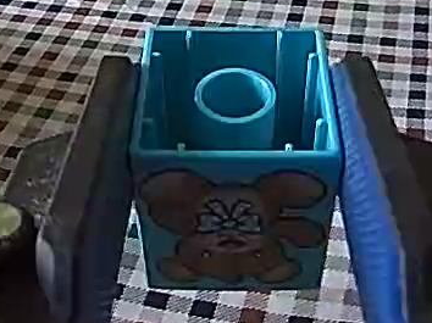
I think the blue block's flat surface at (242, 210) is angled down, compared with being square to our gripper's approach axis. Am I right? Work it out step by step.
Normal (right, down, forward): (-0.06, 0.72, -0.70)
Fingers: (0.01, -0.59, 0.81)
Result: yes

